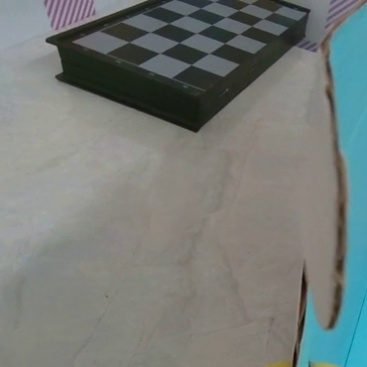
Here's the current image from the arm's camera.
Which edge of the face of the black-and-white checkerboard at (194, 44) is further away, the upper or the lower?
Upper.

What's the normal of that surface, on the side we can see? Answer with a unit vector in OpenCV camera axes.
(-0.01, -0.76, -0.65)

